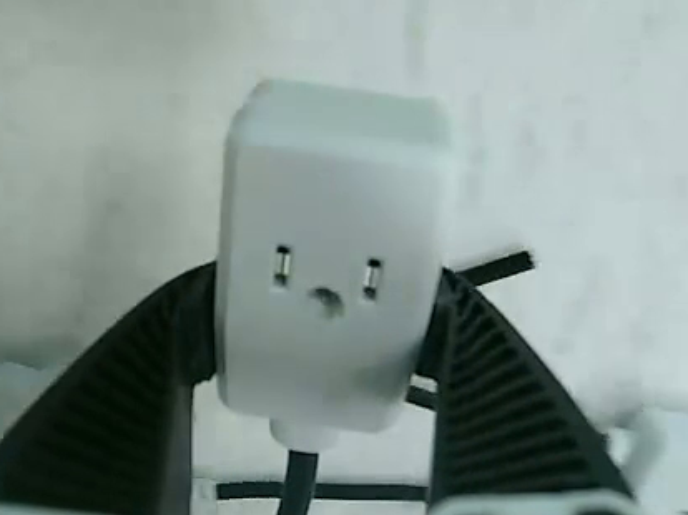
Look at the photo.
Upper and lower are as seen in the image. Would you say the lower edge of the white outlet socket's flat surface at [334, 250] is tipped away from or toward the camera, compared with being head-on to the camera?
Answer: Away
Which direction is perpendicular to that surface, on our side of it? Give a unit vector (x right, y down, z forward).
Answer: [-0.09, 0.47, -0.88]
